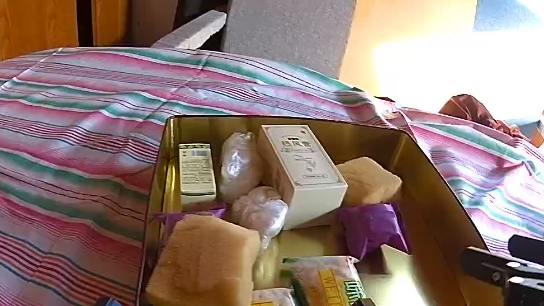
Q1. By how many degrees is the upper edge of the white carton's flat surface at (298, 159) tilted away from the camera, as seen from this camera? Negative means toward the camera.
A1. 54

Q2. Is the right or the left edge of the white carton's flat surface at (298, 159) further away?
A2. Right

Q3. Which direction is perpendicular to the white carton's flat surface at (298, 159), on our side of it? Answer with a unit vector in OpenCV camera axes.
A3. [0.17, -0.80, -0.57]

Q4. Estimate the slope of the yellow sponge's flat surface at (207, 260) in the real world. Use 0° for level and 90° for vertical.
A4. 11 degrees

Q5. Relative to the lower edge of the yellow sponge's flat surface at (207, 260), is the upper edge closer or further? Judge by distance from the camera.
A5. Further

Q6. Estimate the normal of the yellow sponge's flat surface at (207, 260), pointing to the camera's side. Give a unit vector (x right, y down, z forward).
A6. [-0.02, -0.79, -0.61]

